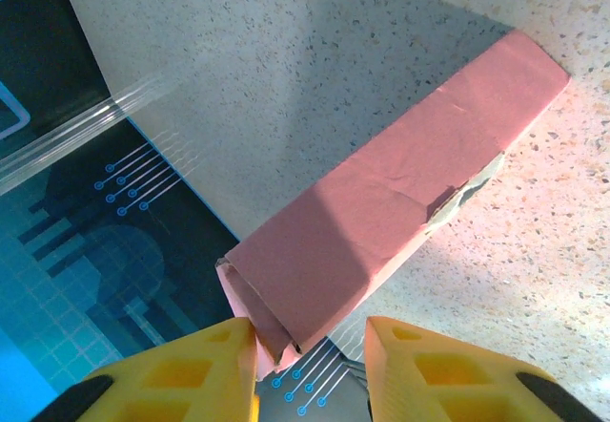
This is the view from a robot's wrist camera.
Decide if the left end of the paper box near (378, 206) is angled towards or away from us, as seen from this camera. Towards
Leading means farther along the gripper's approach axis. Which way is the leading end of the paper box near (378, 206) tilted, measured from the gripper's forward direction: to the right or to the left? Right
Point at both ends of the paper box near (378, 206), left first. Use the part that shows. (229, 339) and (546, 54)
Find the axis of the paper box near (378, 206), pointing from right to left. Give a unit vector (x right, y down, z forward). x=-0.73, y=0.60, z=-0.32
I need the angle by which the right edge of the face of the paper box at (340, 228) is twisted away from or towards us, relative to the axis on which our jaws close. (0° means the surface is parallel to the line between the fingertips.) 4 degrees away
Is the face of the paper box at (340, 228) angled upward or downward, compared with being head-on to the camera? Up
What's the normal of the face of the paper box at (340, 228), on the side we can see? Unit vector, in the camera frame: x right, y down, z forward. x=0.06, y=-0.43, z=-0.90
